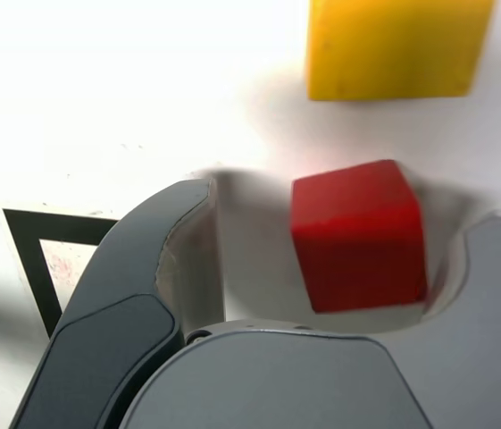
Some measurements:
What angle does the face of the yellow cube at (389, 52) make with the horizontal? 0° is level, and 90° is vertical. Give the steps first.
Normal (right, down, forward): [-0.11, 0.50, -0.86]
Up: [-0.12, 0.48, -0.87]
Result: 1 degree

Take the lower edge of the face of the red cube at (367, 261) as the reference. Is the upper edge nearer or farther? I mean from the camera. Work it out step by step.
Normal (right, down, forward): [-0.09, 0.48, -0.87]
Result: nearer

